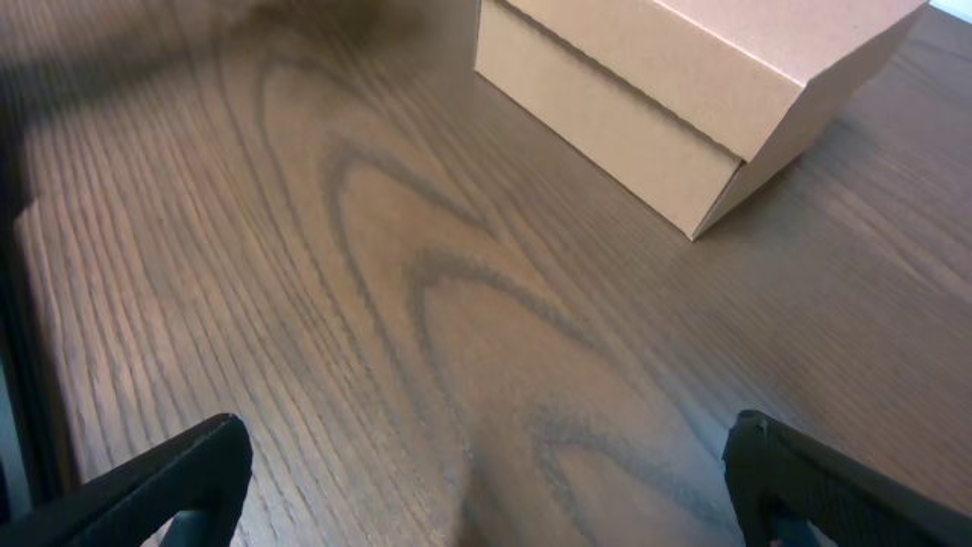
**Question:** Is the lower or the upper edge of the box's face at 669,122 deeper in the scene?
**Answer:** Lower.

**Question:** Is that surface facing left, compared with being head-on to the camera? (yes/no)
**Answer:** Yes.

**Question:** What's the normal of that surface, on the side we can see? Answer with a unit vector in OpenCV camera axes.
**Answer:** (-0.77, 0.52, -0.38)

